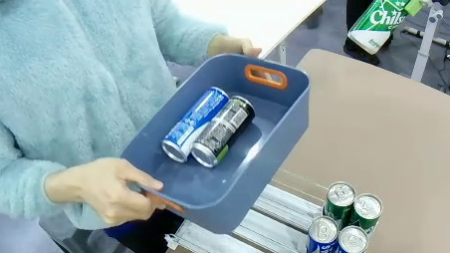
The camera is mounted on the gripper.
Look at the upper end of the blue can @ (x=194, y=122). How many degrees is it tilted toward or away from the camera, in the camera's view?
21 degrees away
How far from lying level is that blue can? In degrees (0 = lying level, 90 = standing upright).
6 degrees
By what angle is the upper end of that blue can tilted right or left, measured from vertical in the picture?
39 degrees right
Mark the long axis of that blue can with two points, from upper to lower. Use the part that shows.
(x=221, y=89) and (x=168, y=156)
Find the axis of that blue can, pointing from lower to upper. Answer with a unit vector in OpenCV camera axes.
[0.55, -0.73, 0.40]
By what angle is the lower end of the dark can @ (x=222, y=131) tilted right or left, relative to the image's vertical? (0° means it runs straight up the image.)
39 degrees left
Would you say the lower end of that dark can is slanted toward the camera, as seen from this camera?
yes
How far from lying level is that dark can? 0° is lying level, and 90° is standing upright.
4 degrees
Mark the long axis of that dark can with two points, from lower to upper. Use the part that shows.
(x=198, y=161) and (x=247, y=101)
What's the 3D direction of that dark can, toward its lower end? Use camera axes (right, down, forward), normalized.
[-0.57, 0.70, -0.43]
